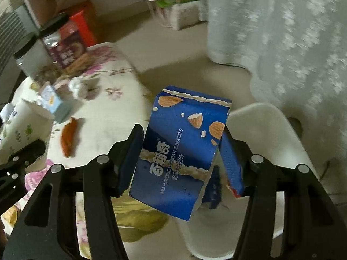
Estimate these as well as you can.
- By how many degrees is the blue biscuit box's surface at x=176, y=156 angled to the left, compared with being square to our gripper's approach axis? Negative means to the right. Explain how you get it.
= Normal (right, down, forward): [-0.30, -0.01, -0.95]
Fingers: [0.04, -0.50, 0.87]
Result: 17
